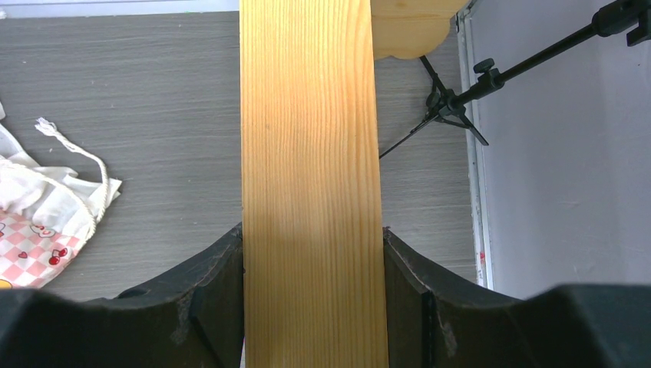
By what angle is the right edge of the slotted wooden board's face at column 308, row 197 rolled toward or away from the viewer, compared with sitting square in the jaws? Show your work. Normal (right, down, forward): (0.01, -0.13, -0.99)
Line between the fingertips: (1.00, 0.00, 0.02)
Result: 0°
